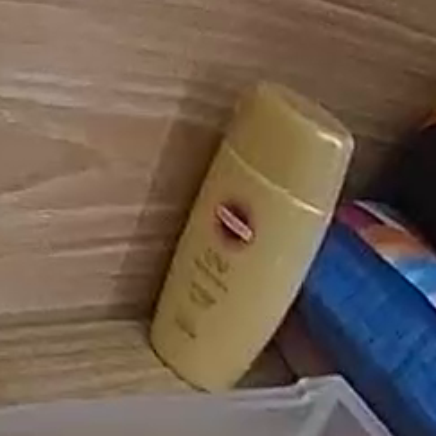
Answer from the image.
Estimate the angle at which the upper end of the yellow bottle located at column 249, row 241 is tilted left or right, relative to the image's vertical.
25 deg right
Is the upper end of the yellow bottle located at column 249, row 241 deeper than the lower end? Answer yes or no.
no
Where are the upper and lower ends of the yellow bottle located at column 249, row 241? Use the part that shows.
column 311, row 101 and column 182, row 379
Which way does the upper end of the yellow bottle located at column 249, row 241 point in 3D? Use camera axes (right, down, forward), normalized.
x=0.39, y=-0.84, z=-0.37
